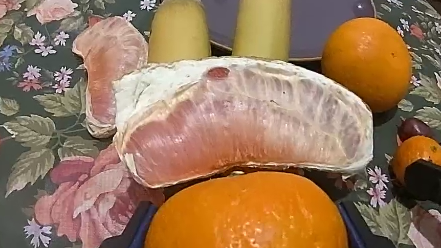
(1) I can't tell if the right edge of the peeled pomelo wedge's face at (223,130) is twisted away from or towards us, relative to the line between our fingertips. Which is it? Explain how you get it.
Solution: Normal (right, down, forward): x=0.15, y=-0.27, z=-0.95
Line between the fingertips: x=1.00, y=0.01, z=-0.07
Result: away
